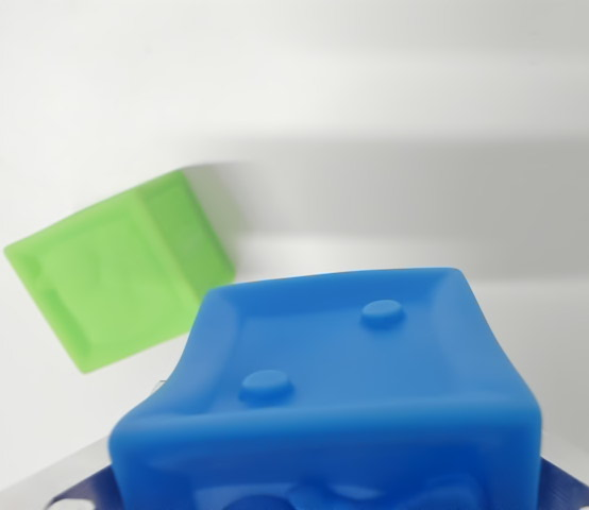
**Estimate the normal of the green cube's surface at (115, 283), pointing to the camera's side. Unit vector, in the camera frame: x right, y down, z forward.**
x=-0.09, y=0.28, z=-0.95

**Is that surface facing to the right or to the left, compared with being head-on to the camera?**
left

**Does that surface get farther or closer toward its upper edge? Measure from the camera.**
closer

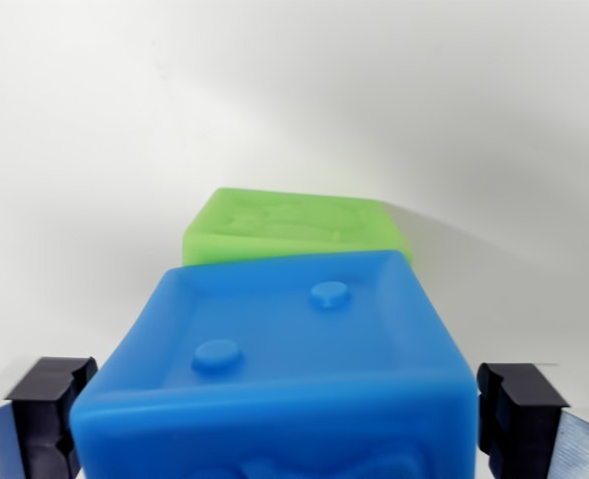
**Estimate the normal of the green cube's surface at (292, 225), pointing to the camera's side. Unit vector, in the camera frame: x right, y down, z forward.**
x=0.08, y=-0.95, z=-0.31

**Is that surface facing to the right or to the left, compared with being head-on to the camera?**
right

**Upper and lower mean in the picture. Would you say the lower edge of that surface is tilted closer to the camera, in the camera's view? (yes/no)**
yes

